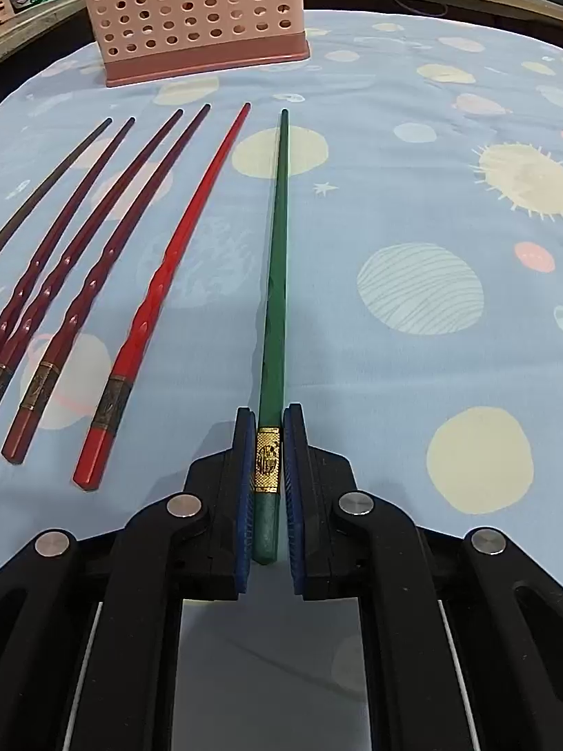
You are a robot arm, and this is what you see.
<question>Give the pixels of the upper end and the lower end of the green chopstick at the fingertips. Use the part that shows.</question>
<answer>(284, 109) and (264, 564)</answer>
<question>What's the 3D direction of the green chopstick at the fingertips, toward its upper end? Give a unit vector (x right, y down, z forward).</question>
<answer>(0.03, -0.86, 0.51)</answer>
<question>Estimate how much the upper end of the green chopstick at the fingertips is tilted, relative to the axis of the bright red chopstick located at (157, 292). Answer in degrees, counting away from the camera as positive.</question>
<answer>3</answer>
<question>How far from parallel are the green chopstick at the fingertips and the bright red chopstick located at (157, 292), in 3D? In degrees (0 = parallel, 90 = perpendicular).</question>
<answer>8°.</answer>
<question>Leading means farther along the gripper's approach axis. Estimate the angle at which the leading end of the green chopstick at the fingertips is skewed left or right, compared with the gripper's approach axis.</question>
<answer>3° right.</answer>
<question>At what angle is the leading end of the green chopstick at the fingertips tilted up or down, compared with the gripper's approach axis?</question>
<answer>37° up.</answer>
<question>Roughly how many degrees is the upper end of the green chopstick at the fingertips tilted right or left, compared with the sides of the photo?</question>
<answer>2° right.</answer>
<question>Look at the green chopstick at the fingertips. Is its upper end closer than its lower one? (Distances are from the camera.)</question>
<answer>No.</answer>
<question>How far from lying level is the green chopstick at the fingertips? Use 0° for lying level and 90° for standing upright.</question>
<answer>2°.</answer>
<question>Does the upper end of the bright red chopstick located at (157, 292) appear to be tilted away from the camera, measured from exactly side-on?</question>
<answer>Yes.</answer>
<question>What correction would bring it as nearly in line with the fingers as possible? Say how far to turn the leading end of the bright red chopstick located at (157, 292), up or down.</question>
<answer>Turn it 39° down.</answer>
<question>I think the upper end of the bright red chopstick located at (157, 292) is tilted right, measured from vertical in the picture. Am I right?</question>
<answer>Yes.</answer>
